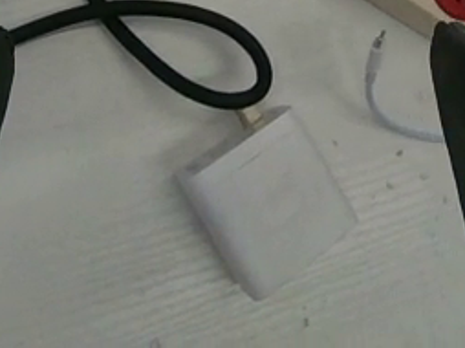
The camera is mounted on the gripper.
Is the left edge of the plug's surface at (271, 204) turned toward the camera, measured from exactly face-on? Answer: Yes
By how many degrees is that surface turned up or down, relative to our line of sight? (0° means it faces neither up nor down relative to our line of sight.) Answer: 6 degrees down
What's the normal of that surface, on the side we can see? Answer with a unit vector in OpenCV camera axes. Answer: x=0.24, y=0.06, z=-0.97
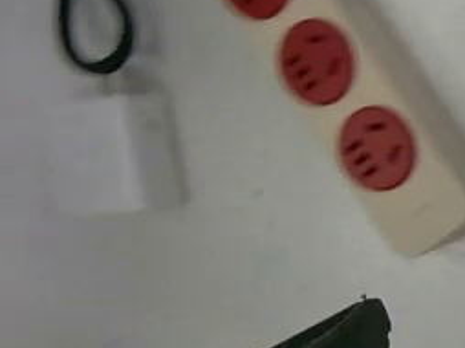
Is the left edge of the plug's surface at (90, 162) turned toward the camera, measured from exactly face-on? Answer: No
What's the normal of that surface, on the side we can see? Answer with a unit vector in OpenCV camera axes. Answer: x=-0.62, y=0.09, z=-0.78
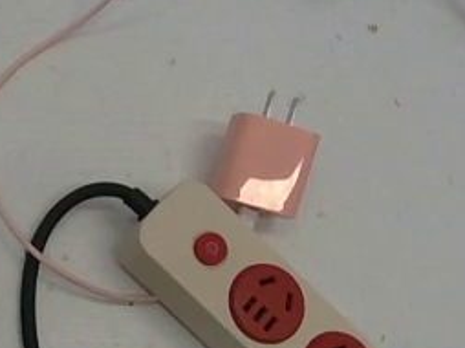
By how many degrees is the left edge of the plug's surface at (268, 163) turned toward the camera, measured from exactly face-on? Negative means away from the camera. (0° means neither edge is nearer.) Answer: 27
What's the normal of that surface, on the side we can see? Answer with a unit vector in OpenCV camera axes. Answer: x=0.41, y=-0.16, z=-0.90
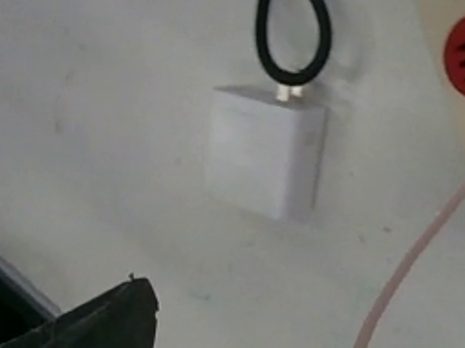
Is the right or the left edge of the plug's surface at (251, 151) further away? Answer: The left edge
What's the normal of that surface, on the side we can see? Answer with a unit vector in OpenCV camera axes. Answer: x=-0.59, y=0.14, z=-0.80
